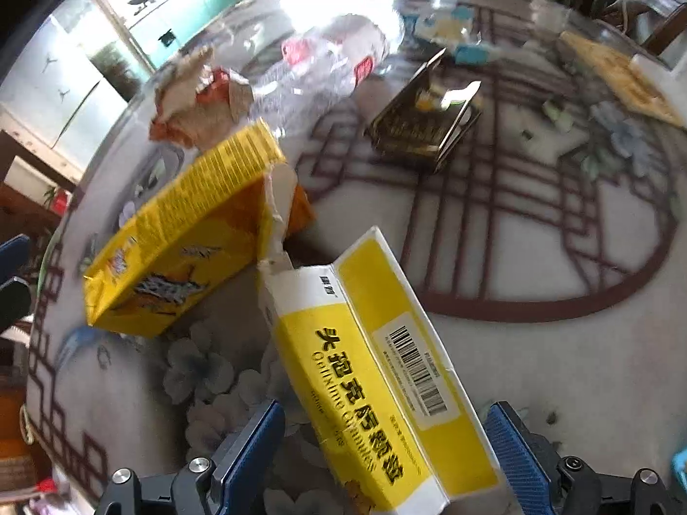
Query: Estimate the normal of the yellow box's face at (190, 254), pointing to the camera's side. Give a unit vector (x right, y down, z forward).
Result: [0.50, 0.78, -0.37]
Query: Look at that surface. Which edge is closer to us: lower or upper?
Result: Upper.
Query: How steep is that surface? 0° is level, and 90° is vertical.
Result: 88 degrees.
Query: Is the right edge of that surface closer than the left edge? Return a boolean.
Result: False
